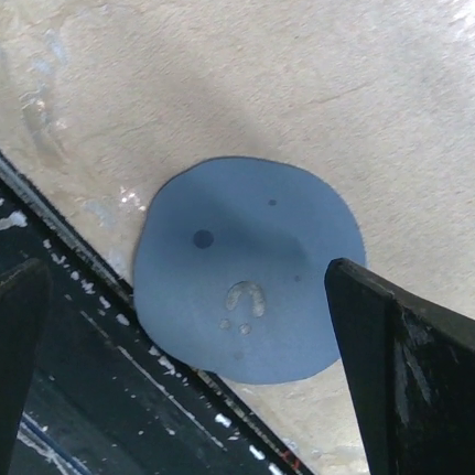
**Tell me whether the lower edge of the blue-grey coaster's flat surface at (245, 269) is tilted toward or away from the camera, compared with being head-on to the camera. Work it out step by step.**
Normal (right, down, forward): x=0.06, y=0.33, z=-0.94
Result: away

